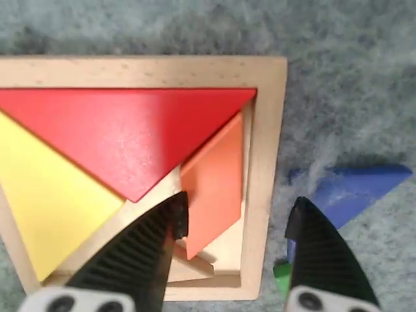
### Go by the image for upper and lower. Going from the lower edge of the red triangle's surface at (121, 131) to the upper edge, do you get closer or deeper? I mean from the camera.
closer

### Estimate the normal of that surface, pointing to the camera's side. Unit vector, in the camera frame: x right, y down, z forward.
x=-0.02, y=0.46, z=-0.89

